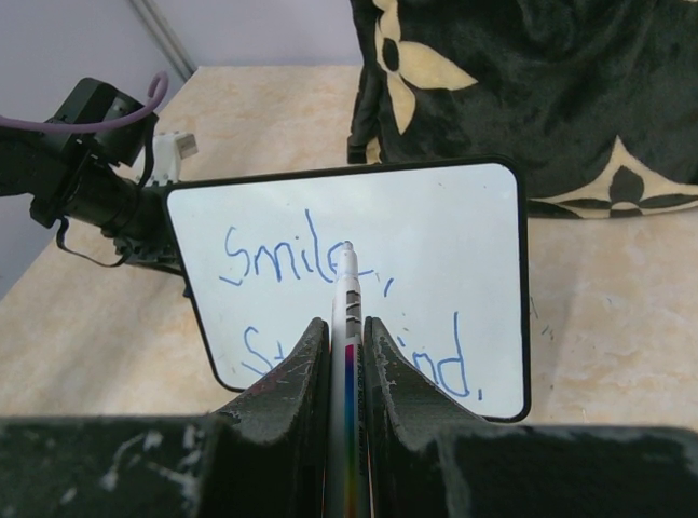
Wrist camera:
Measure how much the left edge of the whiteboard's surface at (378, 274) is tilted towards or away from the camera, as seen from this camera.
20 degrees away
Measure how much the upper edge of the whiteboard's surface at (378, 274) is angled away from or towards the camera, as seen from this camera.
25 degrees towards
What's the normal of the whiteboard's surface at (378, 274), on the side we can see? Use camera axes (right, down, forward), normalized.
x=-0.37, y=0.37, z=-0.85
